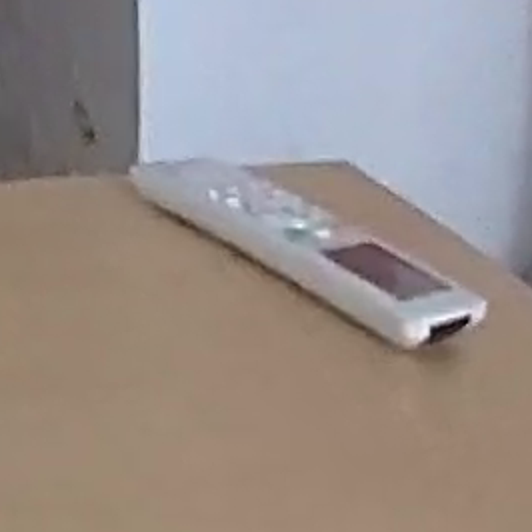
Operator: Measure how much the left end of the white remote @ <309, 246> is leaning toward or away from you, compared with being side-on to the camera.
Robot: Away by 43°
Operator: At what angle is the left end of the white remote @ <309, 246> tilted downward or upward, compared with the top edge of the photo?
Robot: Up by 29°
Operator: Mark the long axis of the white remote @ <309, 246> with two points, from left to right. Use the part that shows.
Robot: <138, 158> and <473, 342>
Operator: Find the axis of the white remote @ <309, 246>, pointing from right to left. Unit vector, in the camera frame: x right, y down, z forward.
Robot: (-0.65, -0.34, 0.68)
